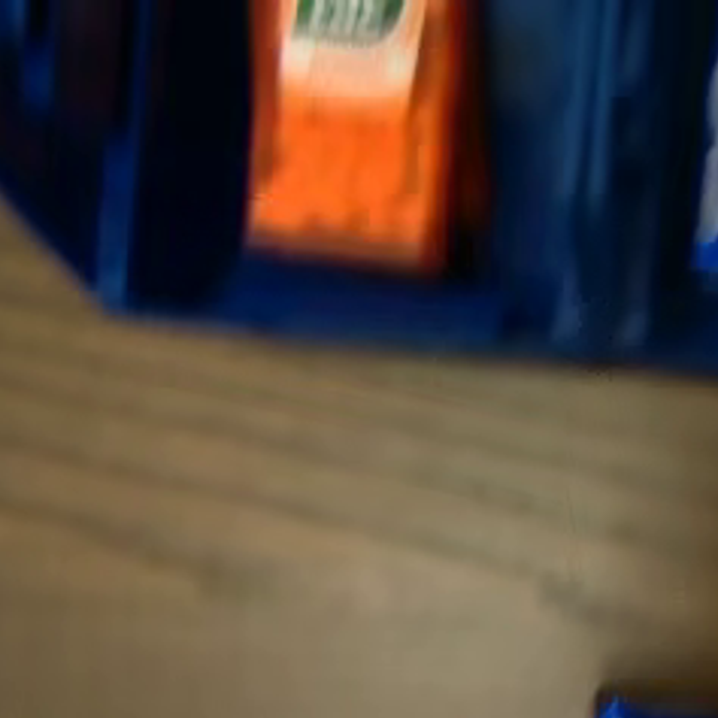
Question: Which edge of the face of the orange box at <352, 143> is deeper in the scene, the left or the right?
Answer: Left

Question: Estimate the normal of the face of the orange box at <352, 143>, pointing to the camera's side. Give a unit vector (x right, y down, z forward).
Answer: x=-0.37, y=0.07, z=-0.93

